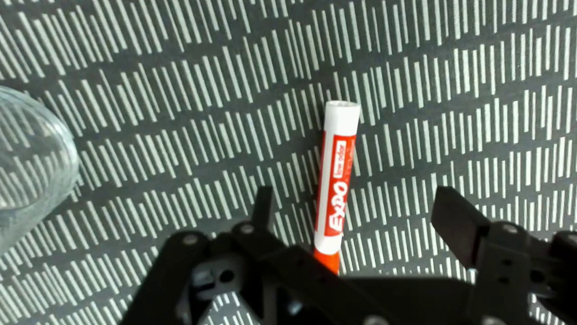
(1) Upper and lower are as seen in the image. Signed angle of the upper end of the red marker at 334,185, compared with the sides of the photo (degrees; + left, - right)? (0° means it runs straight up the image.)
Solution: -7
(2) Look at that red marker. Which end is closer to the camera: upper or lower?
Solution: Upper.
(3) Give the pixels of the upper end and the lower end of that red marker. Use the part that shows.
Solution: 344,101 and 324,271
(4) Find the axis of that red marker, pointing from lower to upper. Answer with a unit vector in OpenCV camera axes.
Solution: (0.07, -0.95, -0.29)
